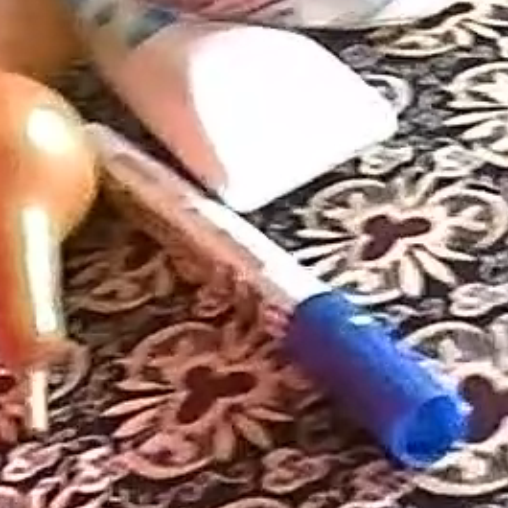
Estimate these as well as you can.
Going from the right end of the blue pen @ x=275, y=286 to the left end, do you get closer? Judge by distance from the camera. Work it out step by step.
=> Ends: left x=84, y=136; right x=454, y=449
Axis, right to left (right, down, forward): x=-0.49, y=-0.39, z=0.78
Result: No
